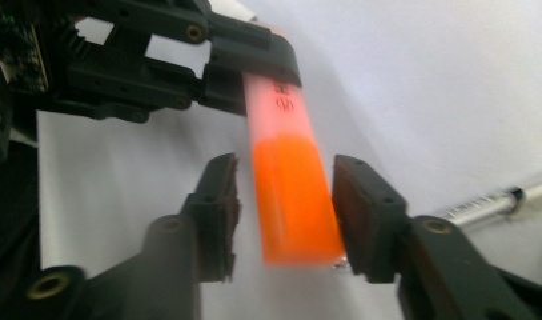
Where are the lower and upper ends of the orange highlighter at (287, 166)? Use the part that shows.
(307, 268) and (267, 68)

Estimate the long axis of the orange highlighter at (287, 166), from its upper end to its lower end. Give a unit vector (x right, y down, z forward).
(0.15, 0.89, -0.44)

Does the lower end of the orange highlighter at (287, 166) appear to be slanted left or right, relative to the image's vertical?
right

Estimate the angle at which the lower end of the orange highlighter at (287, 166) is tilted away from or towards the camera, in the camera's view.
towards the camera by 27°

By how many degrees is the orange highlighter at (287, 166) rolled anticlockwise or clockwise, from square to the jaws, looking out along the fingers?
anticlockwise by 11°

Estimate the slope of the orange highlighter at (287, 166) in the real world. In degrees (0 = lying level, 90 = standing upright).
6°

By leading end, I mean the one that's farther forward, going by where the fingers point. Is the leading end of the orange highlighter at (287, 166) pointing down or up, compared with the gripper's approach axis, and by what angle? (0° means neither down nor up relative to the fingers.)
up by 45°

